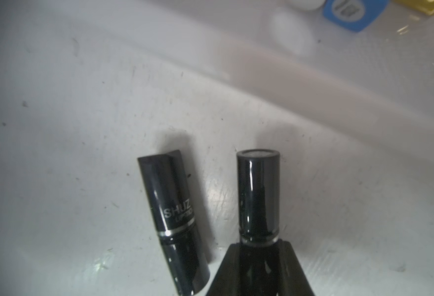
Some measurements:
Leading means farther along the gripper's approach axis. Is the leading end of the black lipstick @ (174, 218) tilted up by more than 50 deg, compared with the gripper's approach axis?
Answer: yes
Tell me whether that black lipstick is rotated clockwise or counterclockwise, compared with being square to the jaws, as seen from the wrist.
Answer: counterclockwise
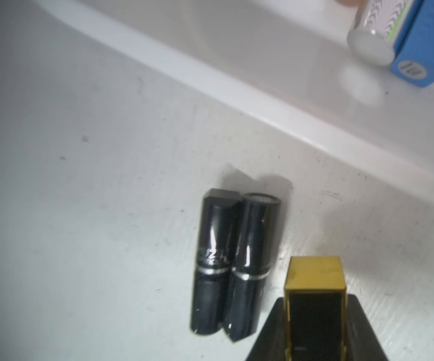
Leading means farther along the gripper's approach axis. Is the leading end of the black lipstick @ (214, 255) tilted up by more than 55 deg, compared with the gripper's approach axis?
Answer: yes
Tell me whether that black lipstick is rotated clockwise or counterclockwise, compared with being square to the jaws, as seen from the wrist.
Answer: clockwise
